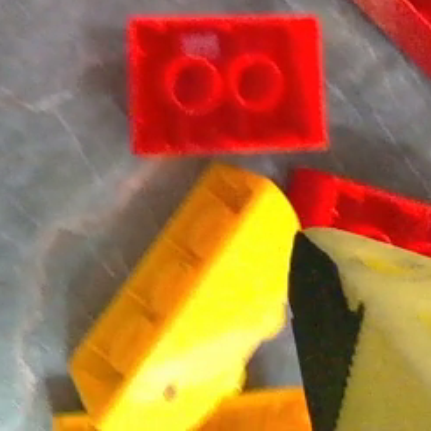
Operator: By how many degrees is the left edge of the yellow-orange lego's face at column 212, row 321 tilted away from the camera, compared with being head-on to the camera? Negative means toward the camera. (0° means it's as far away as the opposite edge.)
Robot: -23
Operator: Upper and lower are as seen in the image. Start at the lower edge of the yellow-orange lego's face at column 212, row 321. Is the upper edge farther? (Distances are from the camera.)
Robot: nope
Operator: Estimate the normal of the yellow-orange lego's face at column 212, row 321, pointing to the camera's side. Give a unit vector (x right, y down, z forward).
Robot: (0.38, 0.20, -0.90)
